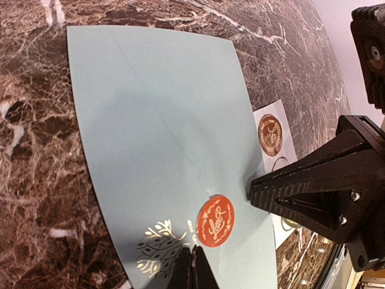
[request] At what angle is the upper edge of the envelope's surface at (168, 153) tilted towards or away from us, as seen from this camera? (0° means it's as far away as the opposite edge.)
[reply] 5 deg away.
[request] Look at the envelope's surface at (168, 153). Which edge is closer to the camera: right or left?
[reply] Left.
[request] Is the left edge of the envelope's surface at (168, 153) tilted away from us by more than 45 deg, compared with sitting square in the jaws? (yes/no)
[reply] No.
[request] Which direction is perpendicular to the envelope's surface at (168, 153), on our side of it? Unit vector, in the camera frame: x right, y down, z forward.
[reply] x=0.60, y=-0.11, z=-0.79
